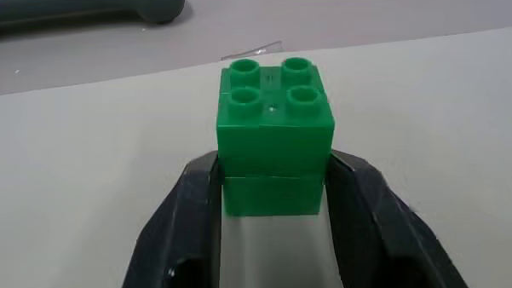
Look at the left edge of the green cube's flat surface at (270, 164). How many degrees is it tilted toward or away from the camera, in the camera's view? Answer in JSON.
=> {"direction": "away", "degrees": 2}
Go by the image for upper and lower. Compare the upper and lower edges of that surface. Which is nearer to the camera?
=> upper
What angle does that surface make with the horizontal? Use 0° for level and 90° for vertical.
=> 87 degrees
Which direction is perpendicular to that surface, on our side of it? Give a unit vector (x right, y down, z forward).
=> (-0.06, 0.67, -0.74)
